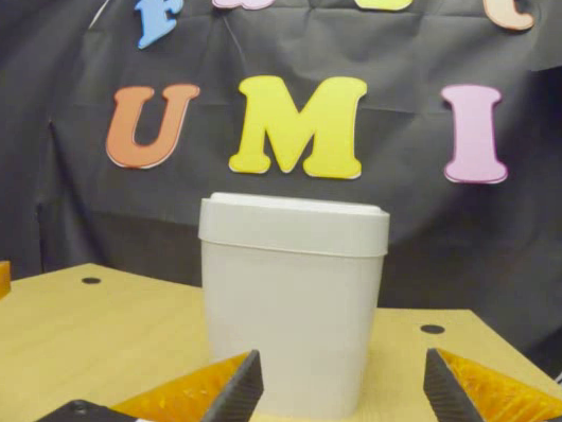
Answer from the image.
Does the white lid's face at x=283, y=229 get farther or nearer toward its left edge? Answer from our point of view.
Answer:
Farther.
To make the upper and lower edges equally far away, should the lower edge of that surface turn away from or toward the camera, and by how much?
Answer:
Turn it 7 deg toward the camera.
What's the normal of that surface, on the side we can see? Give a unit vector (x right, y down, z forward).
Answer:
(-0.20, 0.05, -0.98)
